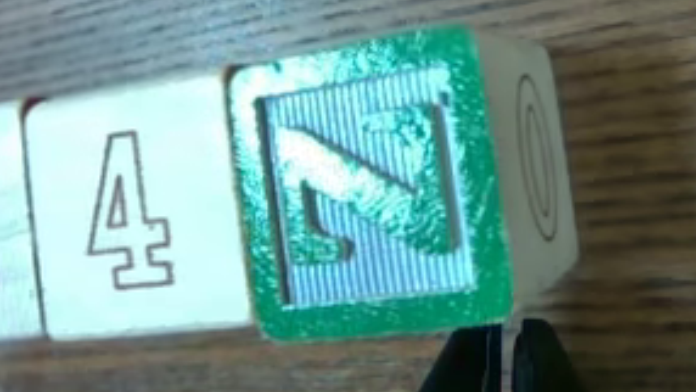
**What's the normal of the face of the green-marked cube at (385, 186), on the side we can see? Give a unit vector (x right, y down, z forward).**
(-0.46, 0.10, -0.88)

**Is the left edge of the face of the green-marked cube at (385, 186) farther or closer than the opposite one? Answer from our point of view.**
Farther

